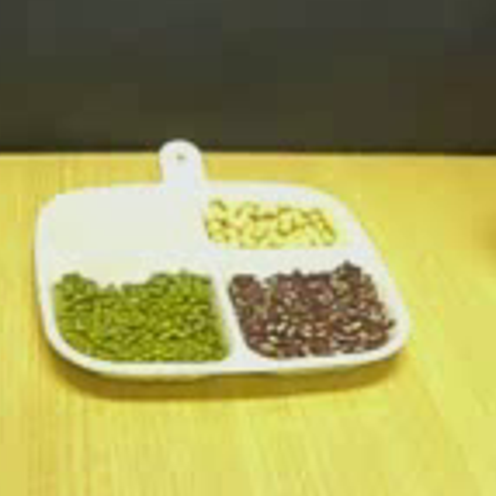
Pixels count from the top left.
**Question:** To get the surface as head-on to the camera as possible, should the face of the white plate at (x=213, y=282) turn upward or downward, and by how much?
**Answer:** turn it down by 55°

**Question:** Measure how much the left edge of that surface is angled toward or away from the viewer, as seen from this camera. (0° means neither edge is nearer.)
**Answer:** toward by 5°

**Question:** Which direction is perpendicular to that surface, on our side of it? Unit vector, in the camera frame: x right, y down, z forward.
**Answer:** [0.07, -0.84, -0.54]

